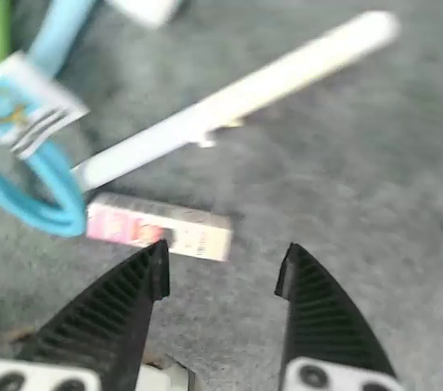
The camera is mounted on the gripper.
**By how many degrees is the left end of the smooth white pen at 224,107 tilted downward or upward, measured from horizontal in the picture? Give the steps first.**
Ends: left 77,181; right 396,19
Result: 27° down

